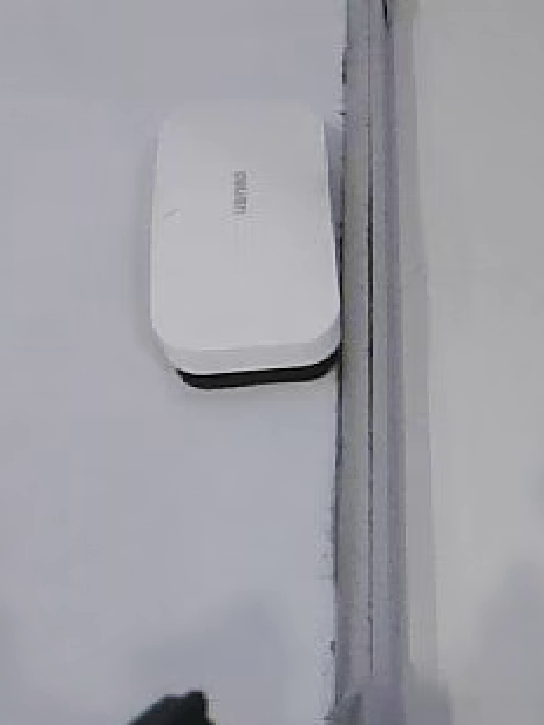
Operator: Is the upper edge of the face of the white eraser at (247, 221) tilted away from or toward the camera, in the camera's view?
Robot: away
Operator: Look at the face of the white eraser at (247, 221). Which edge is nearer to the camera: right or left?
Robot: right
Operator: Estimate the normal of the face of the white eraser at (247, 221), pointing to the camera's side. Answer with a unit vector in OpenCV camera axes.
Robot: x=-0.15, y=-0.67, z=-0.72
